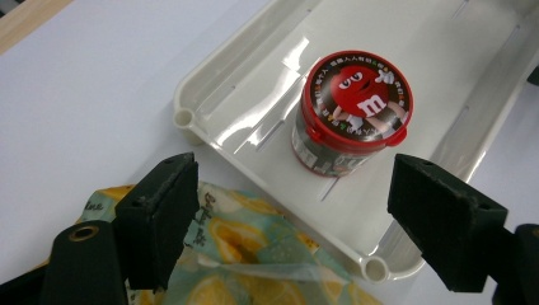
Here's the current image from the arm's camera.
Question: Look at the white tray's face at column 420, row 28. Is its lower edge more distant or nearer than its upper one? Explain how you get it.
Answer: Normal (right, down, forward): x=0.01, y=-0.31, z=-0.95
Result: Nearer

